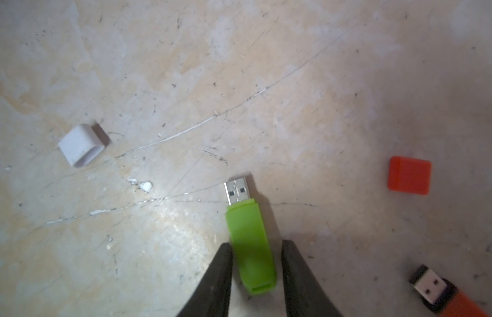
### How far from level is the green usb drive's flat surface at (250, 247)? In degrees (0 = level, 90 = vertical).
2°.

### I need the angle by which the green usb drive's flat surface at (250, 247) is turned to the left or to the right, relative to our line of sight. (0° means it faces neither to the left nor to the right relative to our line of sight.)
Left by 2°.

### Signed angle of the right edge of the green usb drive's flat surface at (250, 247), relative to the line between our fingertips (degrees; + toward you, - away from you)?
0

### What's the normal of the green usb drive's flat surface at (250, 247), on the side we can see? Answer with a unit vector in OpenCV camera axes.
[-0.06, -0.04, -1.00]

